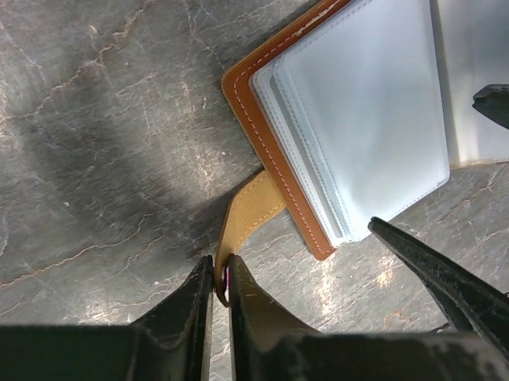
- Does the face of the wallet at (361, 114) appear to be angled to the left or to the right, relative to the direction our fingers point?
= To the right
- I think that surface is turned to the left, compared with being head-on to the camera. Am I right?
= No
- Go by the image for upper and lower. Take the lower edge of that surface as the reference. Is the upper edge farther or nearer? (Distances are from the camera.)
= Nearer
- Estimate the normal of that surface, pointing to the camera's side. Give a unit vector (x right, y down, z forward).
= [0.38, 0.42, -0.82]
